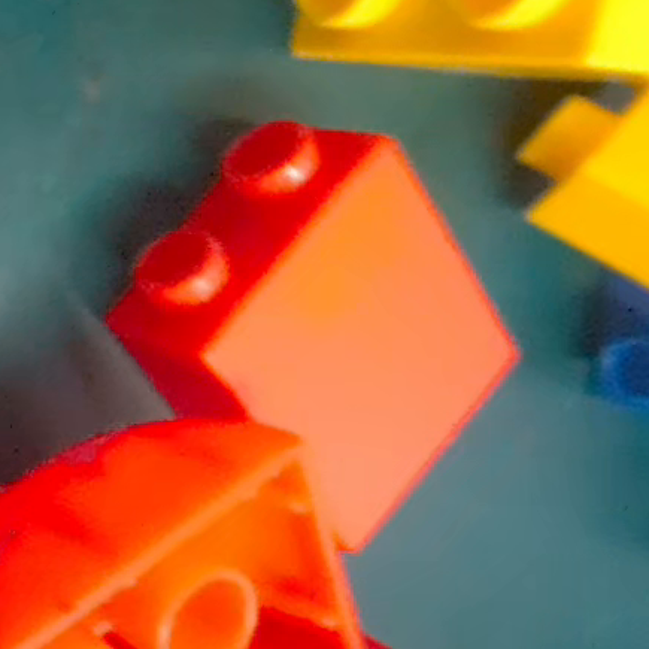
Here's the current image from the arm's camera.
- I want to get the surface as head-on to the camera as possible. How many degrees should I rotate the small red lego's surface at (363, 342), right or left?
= Turn it 53 degrees left
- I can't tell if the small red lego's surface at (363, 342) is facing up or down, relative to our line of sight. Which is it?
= Down
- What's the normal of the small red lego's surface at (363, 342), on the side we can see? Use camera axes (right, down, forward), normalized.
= x=0.76, y=0.23, z=-0.61
